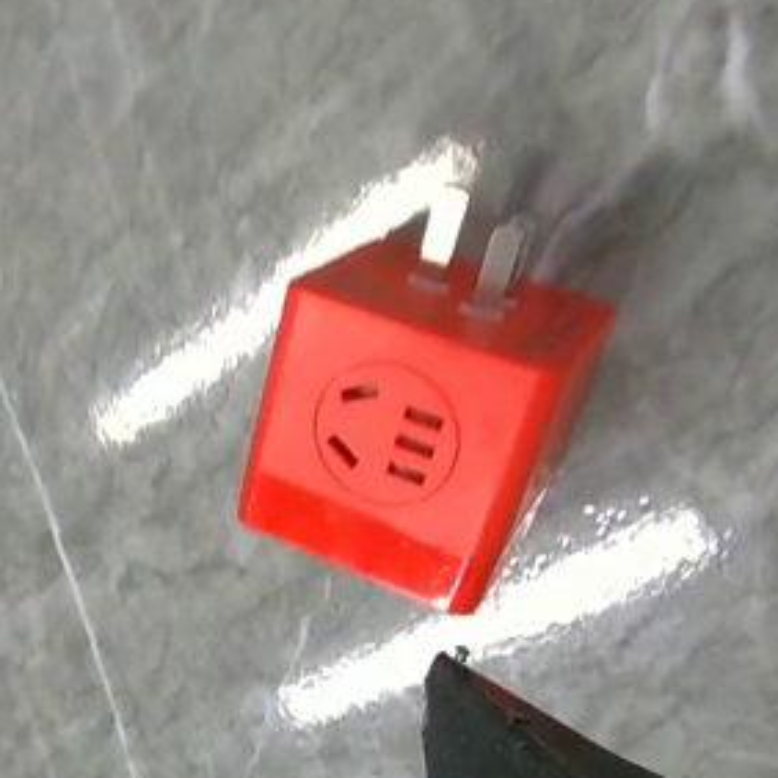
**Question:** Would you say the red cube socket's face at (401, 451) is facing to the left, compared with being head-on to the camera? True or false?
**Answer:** True

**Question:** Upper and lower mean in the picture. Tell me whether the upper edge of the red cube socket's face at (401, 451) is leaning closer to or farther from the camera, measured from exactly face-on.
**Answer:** Closer

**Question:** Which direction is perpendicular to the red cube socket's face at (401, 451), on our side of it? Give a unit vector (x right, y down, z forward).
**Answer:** [-0.33, 0.28, -0.90]

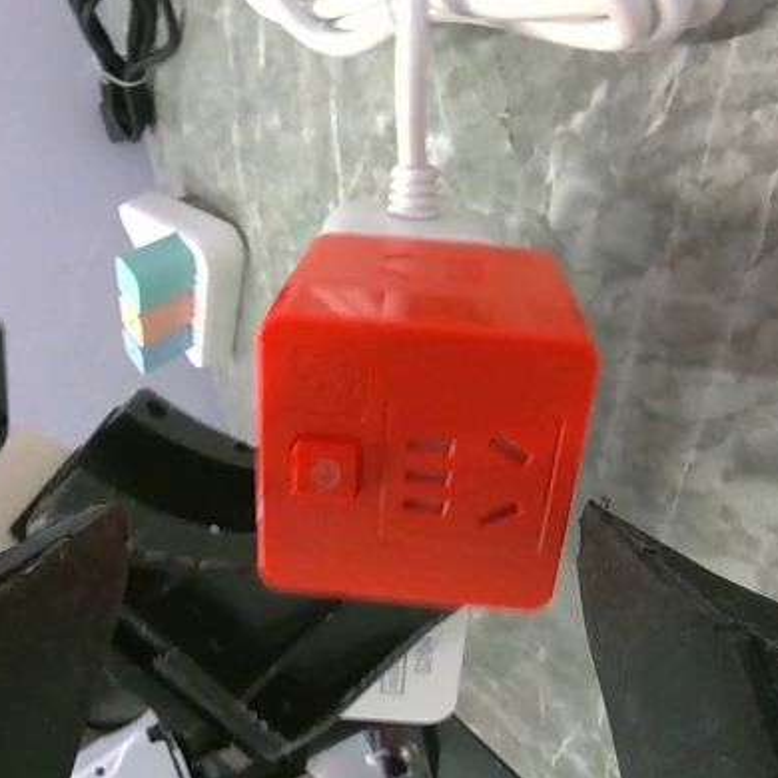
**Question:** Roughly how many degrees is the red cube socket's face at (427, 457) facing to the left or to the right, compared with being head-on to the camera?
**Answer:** 2° left

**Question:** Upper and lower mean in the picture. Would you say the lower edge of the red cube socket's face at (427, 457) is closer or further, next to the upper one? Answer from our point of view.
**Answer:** Further

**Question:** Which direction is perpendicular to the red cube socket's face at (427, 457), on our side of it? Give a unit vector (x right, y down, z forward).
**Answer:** [-0.07, 0.35, -0.93]

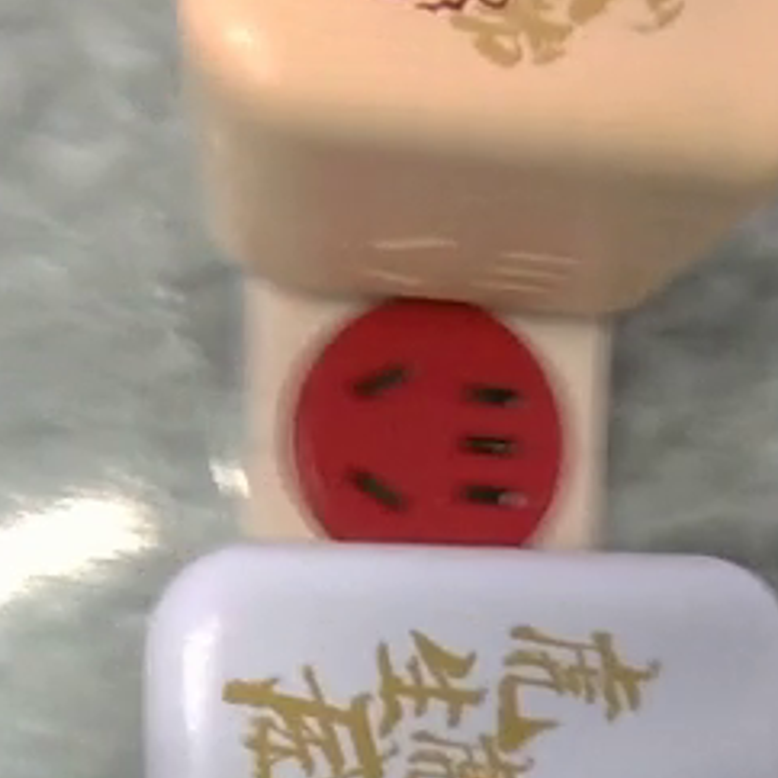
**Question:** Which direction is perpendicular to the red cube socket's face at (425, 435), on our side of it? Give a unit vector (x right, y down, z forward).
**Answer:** [0.08, -0.16, -0.98]

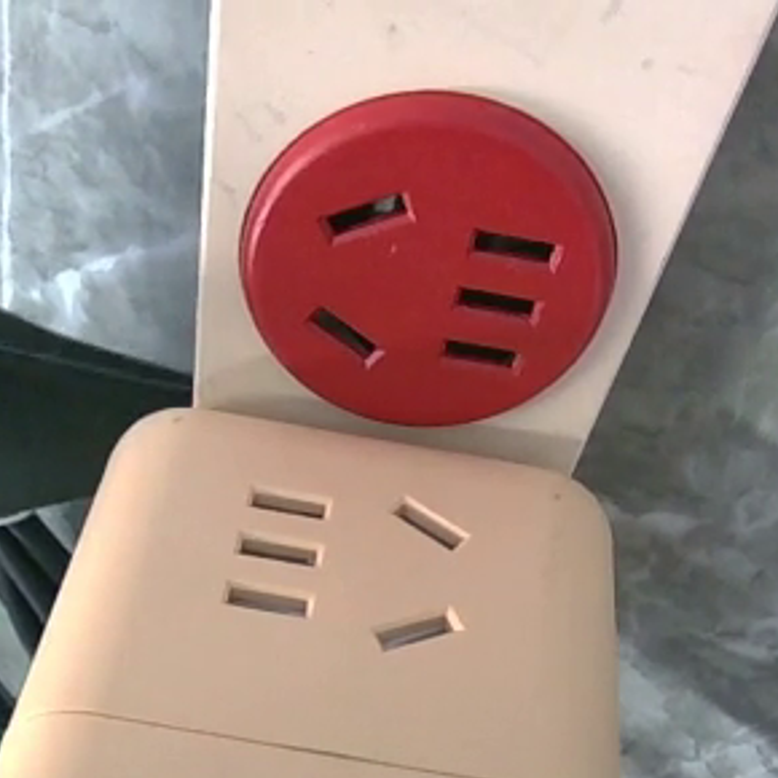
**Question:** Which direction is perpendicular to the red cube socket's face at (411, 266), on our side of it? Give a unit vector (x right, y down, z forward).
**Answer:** [-0.07, 0.64, -0.76]

